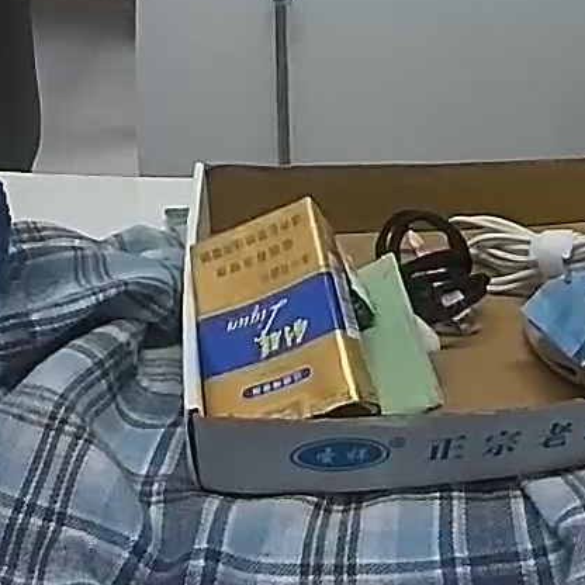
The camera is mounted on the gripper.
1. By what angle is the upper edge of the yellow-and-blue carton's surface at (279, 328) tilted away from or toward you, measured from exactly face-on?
away by 27°
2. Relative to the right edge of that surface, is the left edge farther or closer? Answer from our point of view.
farther
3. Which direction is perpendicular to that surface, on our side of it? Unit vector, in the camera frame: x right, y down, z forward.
[-0.47, -0.43, -0.77]
